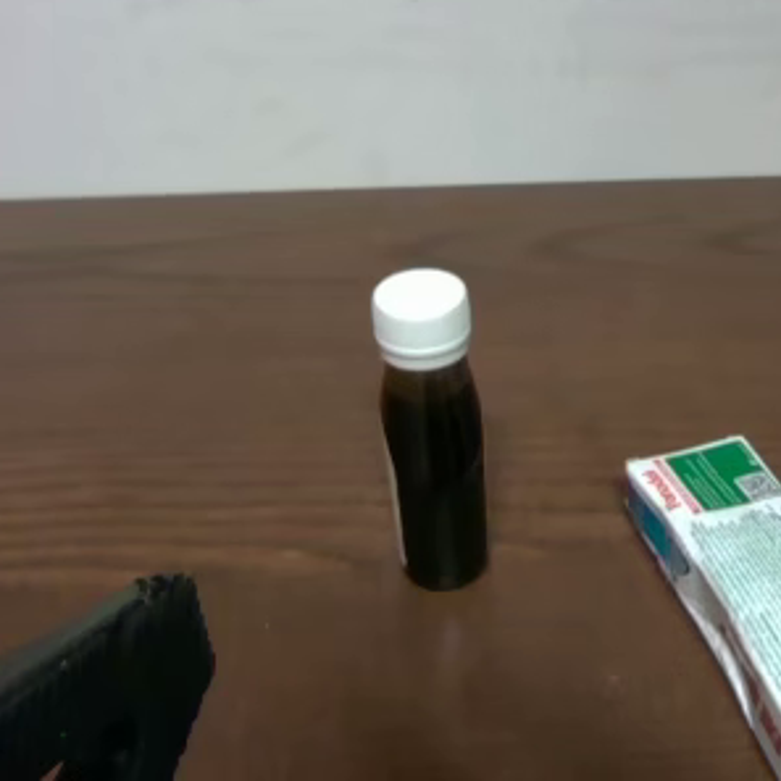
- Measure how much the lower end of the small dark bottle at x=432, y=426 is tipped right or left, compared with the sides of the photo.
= 5° right
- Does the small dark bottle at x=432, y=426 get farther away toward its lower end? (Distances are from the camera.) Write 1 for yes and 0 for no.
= 1
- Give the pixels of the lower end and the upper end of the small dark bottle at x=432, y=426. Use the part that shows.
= x=448, y=588 and x=418, y=269
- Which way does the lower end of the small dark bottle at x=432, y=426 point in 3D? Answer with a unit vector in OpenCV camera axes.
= (0.10, 0.86, 0.50)
